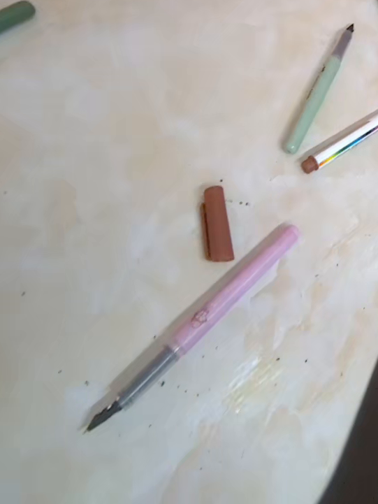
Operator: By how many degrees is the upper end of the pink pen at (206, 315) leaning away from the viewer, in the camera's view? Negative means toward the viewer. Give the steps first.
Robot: Ends: upper (294, 225); lower (89, 434)
Axis, lower to upper (right, down, forward): [0.74, -0.64, 0.21]
Result: 10
